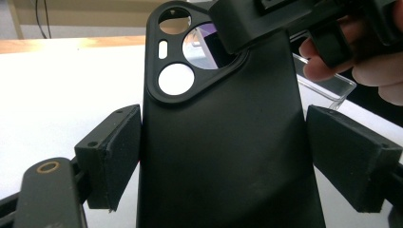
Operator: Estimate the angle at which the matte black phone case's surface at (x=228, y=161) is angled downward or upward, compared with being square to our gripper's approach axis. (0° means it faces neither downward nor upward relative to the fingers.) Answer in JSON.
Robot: {"direction": "up", "degrees": 30}
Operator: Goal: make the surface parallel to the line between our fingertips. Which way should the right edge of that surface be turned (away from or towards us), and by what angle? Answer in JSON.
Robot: {"turn": "away", "degrees": 3}
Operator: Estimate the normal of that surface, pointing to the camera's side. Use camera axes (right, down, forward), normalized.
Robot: [-0.06, -0.22, -0.97]
